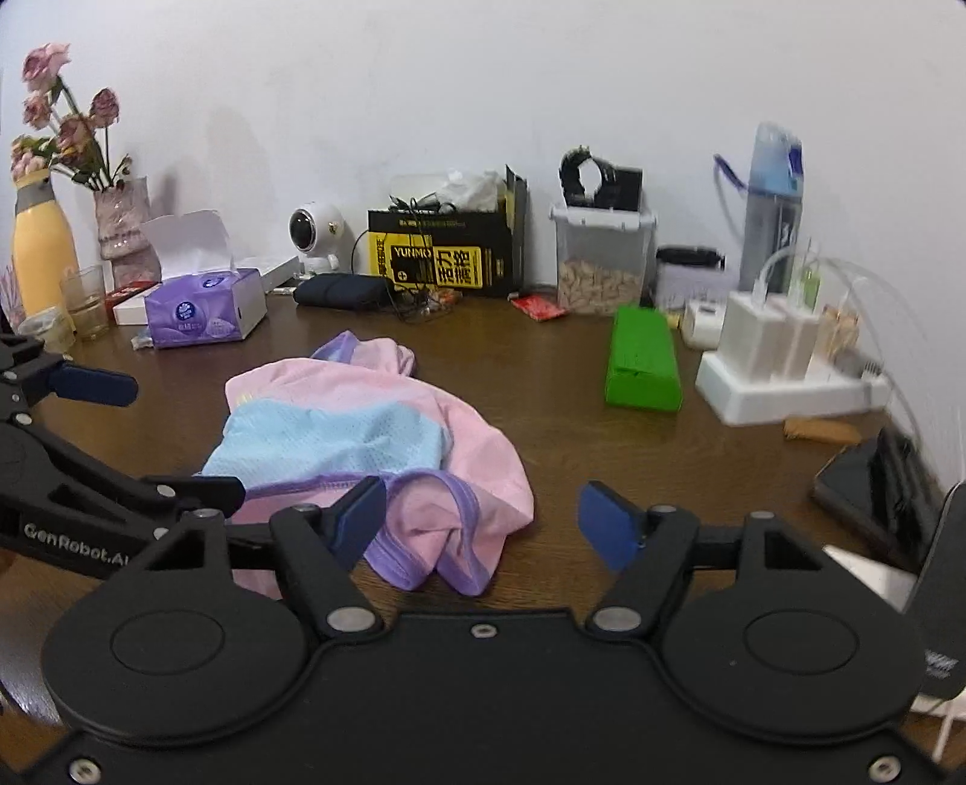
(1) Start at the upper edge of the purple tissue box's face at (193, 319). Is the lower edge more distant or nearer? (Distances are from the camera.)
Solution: more distant
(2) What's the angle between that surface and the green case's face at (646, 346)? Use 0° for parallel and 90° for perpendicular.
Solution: 85°
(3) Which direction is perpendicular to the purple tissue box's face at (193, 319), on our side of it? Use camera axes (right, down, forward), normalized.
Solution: (0.11, 0.44, -0.89)
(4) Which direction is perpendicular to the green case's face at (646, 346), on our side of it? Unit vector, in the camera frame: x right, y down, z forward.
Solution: (0.05, -0.85, -0.52)
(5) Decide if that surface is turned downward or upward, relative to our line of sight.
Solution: up
